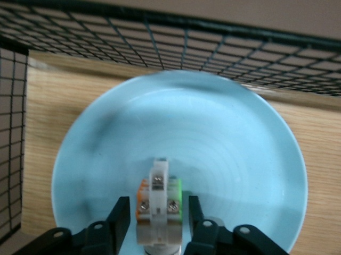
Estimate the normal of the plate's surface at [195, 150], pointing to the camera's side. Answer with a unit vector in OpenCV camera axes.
[0.00, 0.17, -0.99]
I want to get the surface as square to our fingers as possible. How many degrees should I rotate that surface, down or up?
Turn it up by 5°
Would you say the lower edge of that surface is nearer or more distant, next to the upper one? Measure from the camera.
More distant
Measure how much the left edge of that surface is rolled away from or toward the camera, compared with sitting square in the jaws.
Toward the camera by 1°
